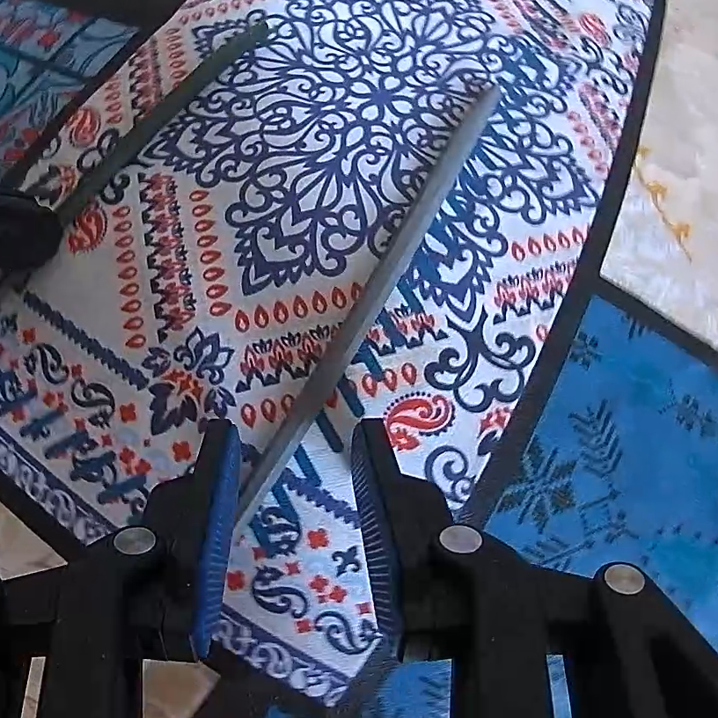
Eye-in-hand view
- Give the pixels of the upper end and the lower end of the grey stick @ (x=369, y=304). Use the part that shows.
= (x=494, y=85) and (x=234, y=518)
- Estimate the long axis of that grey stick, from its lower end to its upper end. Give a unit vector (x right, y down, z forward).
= x=0.50, y=-0.84, z=0.23
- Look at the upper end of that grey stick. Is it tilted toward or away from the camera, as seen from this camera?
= away
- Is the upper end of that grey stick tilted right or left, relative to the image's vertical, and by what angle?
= right by 31°
